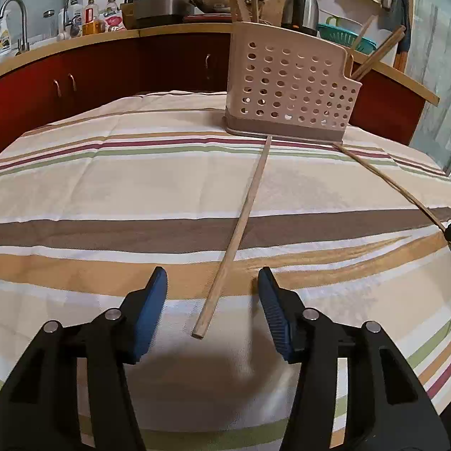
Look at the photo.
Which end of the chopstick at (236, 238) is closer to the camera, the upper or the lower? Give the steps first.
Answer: Ends: upper (270, 135); lower (197, 338)
Axis, lower to upper (right, down, forward): [0.29, -0.70, 0.65]
Result: lower
